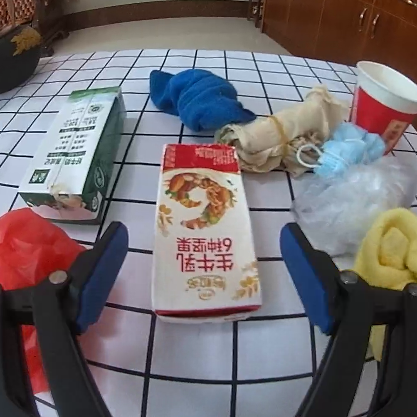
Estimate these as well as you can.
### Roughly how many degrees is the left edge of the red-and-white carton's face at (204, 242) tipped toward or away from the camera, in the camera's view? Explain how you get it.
Normal (right, down, forward): [0.07, -0.57, -0.82]
Result: 4° toward

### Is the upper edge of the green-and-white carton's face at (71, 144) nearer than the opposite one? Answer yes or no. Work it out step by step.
Normal (right, down, forward): [0.03, -0.55, -0.84]
Result: no

